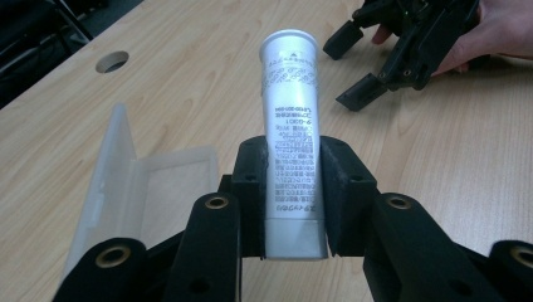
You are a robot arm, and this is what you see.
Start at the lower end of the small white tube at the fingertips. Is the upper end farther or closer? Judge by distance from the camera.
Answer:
farther
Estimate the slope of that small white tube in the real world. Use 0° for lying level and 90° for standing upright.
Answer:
11°
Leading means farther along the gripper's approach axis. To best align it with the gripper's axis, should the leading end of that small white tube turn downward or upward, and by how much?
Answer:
turn it 48° down
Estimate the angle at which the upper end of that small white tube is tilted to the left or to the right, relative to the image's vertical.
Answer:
2° left
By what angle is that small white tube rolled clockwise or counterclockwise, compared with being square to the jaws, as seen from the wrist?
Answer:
0°
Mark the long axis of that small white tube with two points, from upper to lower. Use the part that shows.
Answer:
(x=287, y=29) and (x=295, y=259)
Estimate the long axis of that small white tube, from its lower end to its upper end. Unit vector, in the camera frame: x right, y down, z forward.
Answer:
[0.01, -0.92, 0.40]
